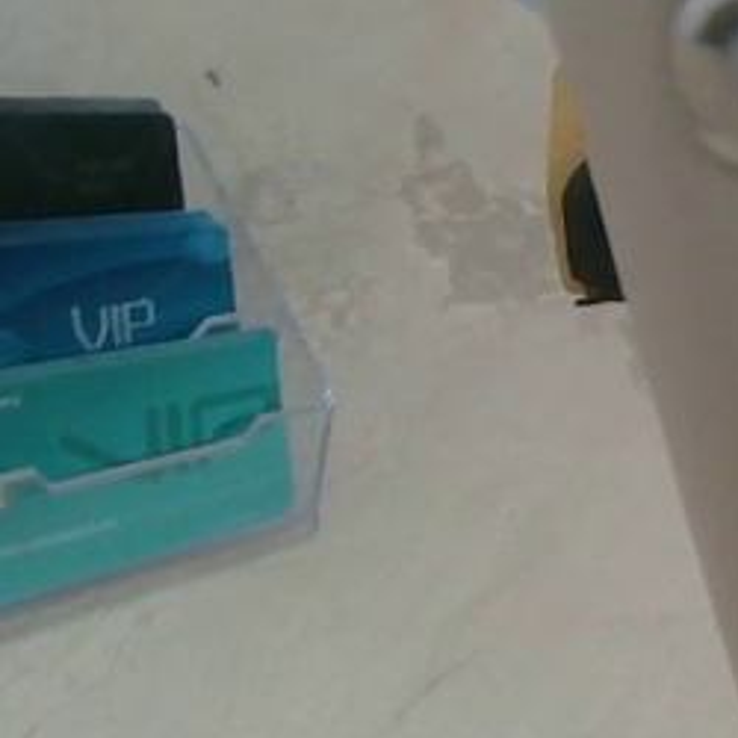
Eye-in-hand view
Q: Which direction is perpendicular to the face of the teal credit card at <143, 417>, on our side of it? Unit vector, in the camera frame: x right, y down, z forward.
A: x=0.55, y=-0.04, z=-0.83
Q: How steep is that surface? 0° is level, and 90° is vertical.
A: 39 degrees
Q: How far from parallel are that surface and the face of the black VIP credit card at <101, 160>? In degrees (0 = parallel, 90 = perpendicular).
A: 3 degrees
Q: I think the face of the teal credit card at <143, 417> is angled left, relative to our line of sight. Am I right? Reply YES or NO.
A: NO
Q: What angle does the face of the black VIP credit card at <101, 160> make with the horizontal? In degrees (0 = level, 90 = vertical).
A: 41 degrees
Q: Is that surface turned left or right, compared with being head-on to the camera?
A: right
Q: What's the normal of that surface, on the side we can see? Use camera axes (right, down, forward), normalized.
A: x=0.55, y=0.00, z=-0.83
